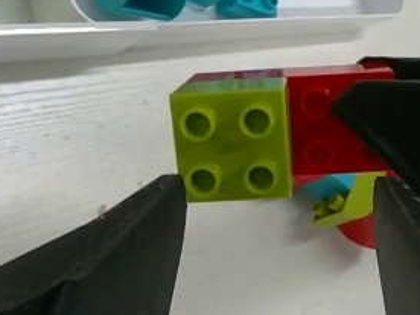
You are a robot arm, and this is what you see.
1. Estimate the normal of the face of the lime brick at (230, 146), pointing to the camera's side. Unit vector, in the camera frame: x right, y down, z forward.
[-0.18, 0.29, -0.94]
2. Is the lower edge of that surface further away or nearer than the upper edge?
further away
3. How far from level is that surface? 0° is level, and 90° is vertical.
54°
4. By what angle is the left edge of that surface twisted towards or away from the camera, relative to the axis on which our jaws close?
1° away
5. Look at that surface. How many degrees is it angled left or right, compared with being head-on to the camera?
9° left
